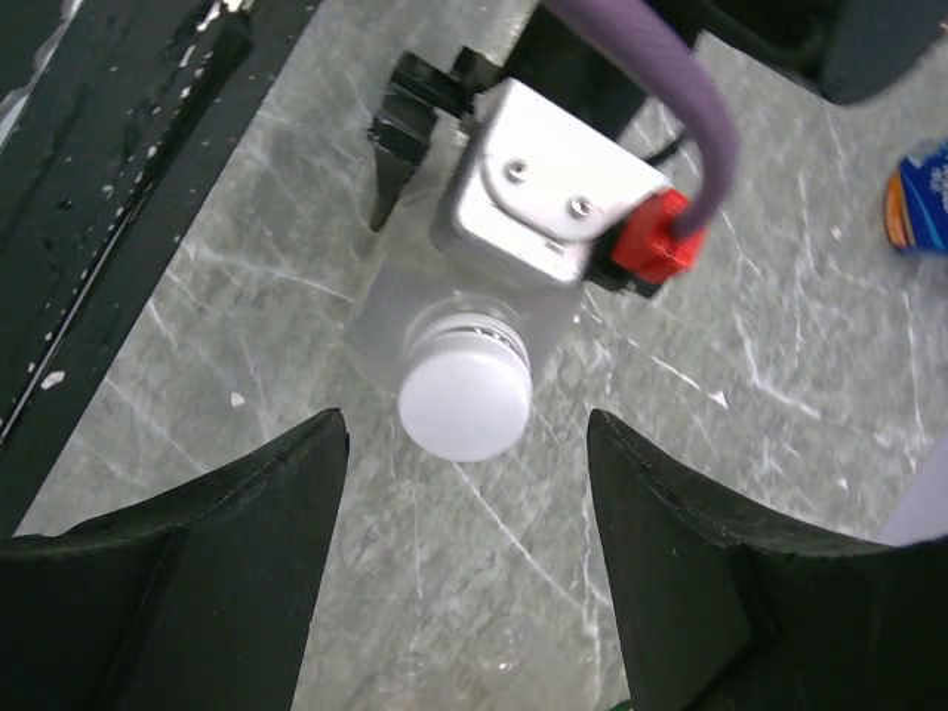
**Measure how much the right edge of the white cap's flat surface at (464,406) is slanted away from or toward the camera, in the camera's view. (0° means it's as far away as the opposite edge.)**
1 degree away.

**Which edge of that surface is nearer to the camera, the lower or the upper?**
Upper.

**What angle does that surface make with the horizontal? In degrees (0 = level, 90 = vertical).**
19 degrees.

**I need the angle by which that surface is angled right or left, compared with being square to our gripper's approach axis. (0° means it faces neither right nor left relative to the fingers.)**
4 degrees right.

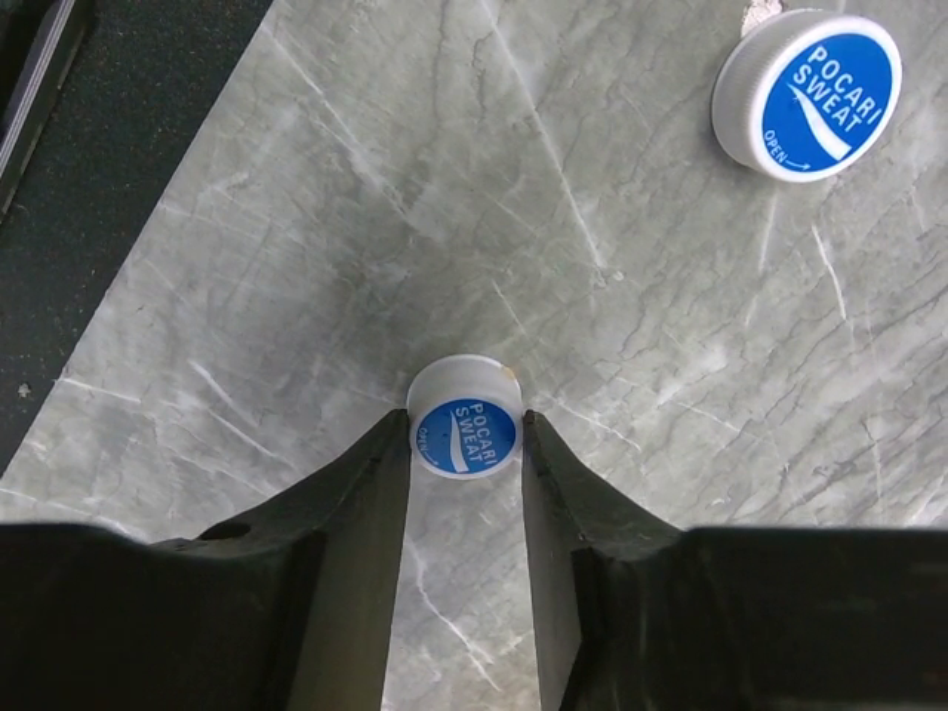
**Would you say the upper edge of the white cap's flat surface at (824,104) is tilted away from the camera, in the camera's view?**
No.

